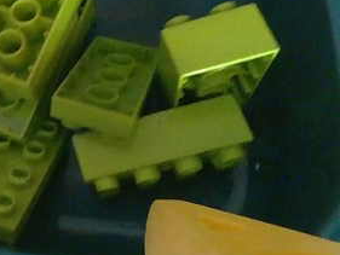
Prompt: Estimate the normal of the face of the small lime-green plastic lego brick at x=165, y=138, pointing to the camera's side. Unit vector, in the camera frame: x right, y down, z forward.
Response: x=0.09, y=-0.24, z=-0.97

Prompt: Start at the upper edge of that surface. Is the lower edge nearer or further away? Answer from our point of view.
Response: Nearer

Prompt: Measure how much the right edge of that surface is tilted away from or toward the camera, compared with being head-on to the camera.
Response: 5 degrees away

